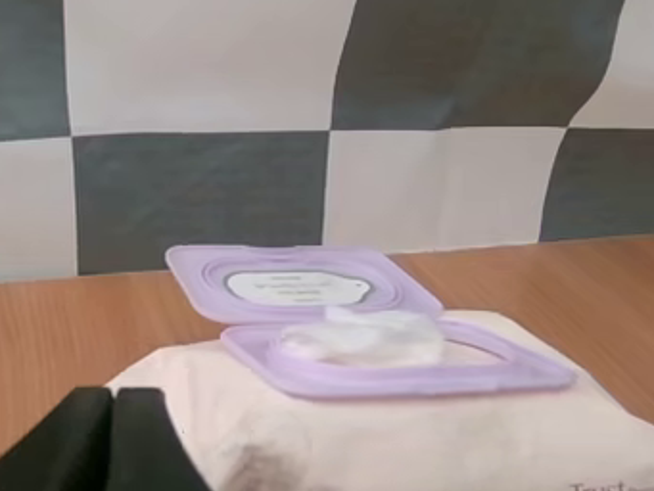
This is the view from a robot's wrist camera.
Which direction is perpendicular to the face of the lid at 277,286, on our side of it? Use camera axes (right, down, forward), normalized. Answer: x=0.22, y=-0.91, z=-0.36
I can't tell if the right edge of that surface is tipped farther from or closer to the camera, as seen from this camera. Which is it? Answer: Farther from the camera.
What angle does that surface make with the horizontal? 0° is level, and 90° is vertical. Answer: 10°.
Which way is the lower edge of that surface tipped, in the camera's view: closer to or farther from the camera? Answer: Closer to the camera.
